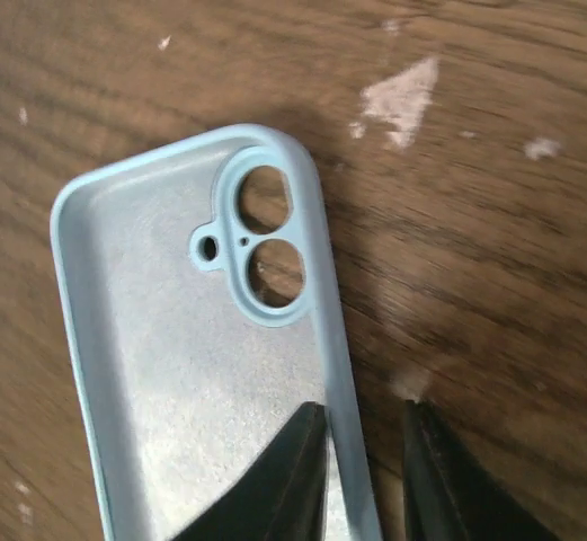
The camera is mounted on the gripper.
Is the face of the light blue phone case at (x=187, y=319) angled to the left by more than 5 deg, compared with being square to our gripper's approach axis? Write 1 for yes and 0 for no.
1

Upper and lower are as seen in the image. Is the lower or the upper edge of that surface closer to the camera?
Upper

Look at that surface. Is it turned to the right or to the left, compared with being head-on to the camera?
Left

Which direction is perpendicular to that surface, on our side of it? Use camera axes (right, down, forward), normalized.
x=-0.51, y=0.10, z=-0.86

